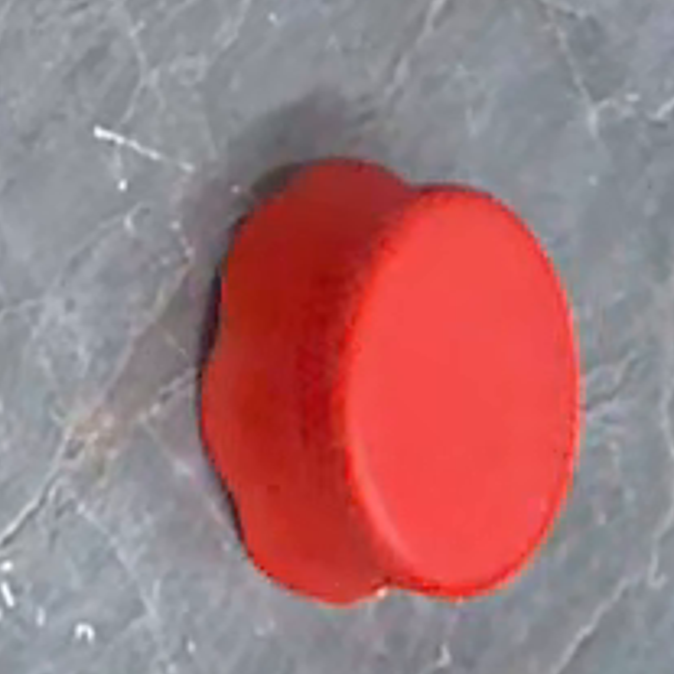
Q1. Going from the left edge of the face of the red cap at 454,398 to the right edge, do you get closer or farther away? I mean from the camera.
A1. Farther away

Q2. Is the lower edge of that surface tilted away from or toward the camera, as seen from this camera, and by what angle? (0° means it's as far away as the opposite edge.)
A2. 6 degrees away

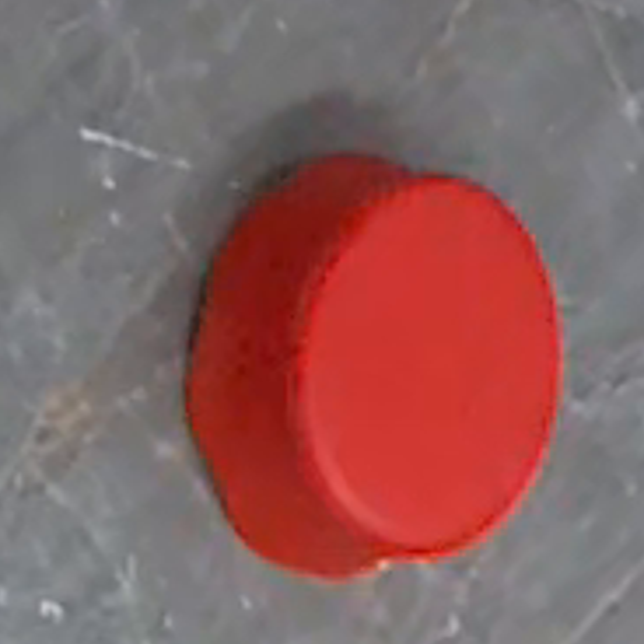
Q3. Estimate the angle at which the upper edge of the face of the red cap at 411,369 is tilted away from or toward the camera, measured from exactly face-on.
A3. 2 degrees toward

